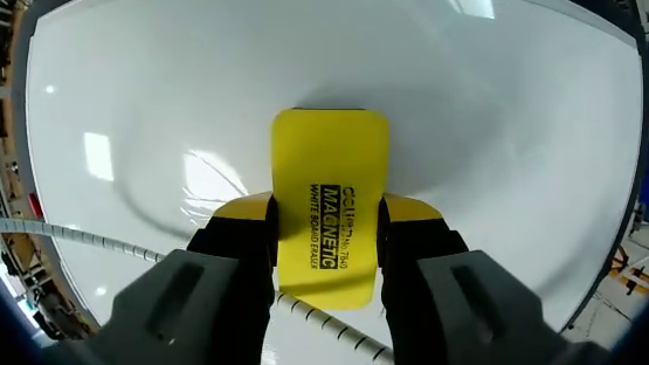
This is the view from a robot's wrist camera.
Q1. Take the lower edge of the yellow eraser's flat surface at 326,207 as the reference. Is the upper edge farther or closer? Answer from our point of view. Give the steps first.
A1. Normal (right, down, forward): [0.00, 0.26, -0.96]
Result: Closer

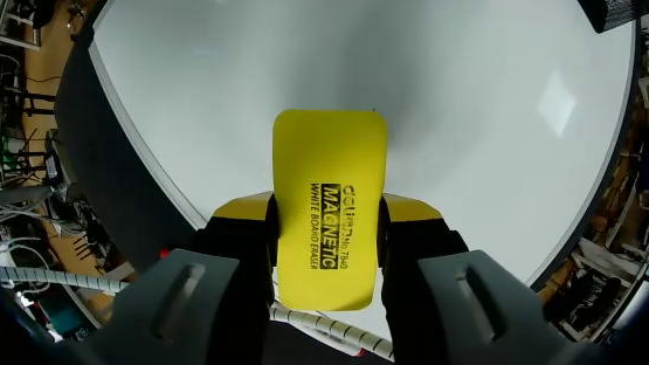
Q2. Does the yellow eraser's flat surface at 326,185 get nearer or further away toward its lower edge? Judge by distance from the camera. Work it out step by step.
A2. Normal (right, down, forward): [0.01, 0.16, -0.99]
Result: Further away

